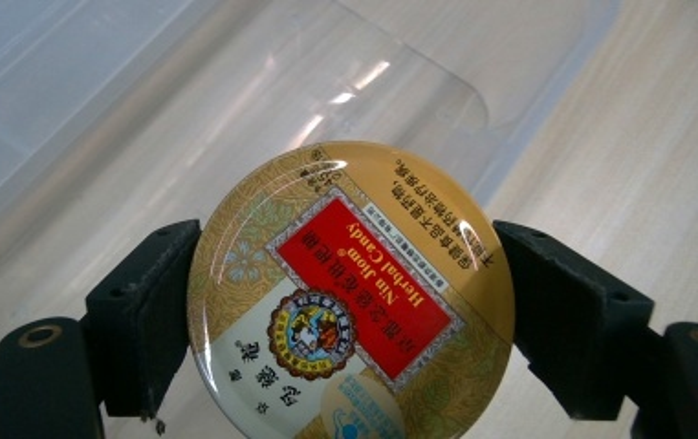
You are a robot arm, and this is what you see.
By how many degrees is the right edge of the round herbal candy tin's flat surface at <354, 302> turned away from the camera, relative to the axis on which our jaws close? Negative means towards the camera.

1

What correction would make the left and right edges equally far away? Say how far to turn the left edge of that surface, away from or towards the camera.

turn it 8 degrees away from the camera

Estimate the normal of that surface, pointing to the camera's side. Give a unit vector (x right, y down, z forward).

x=0.12, y=-0.14, z=-0.98

